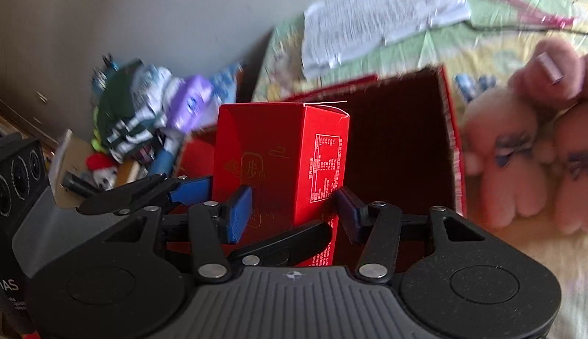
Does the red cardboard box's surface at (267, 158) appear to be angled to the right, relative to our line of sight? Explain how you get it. Normal (right, down, forward): [-0.64, -0.01, -0.77]
Result: no
